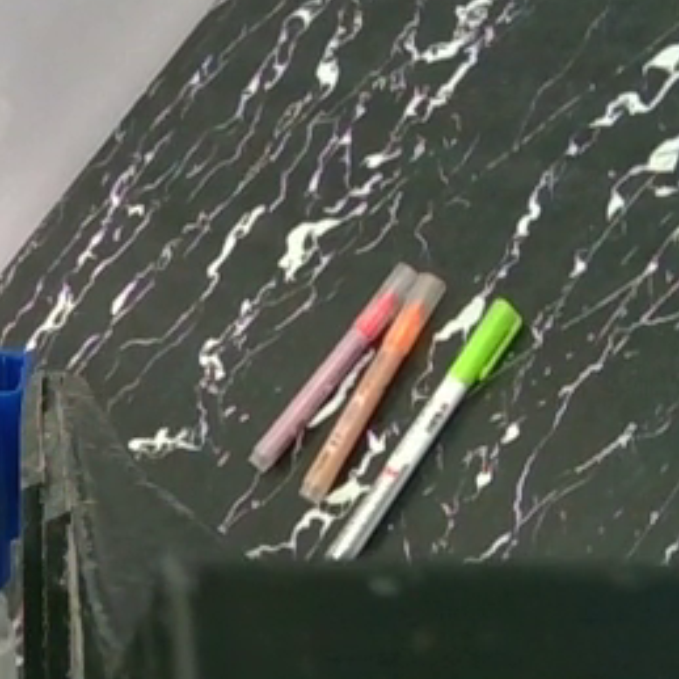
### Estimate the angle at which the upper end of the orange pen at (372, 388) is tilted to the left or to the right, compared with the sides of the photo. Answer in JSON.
{"direction": "right", "degrees": 30}

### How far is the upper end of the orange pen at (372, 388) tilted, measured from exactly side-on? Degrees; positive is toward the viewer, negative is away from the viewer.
-15

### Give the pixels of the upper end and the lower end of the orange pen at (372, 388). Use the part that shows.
(435, 276) and (308, 499)

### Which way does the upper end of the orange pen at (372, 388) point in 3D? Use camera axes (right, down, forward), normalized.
[0.48, -0.83, 0.28]

